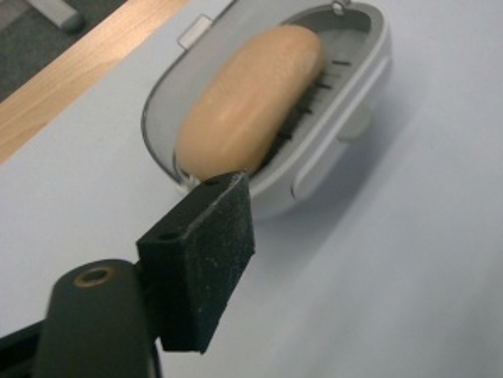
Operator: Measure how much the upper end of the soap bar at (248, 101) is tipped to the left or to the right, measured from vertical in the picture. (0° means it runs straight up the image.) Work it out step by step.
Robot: Ends: upper (308, 26); lower (190, 175)
Result: to the right by 39°
